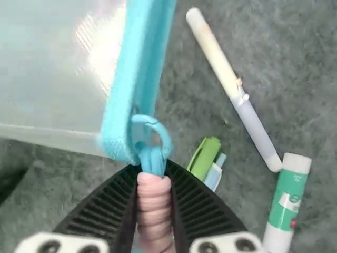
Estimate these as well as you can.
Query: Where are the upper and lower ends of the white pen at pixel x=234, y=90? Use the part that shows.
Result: x=189, y=9 and x=279, y=171
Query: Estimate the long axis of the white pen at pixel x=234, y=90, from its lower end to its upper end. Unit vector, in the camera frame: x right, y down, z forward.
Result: x=-0.51, y=-0.85, z=-0.09
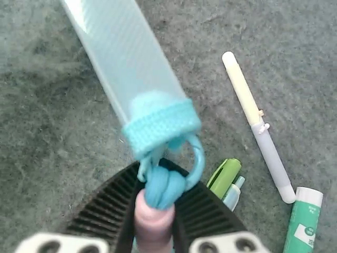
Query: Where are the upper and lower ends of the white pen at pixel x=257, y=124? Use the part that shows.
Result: x=226, y=52 and x=291, y=203
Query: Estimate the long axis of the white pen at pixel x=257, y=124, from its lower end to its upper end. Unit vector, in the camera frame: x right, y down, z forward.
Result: x=-0.34, y=-0.93, z=0.18
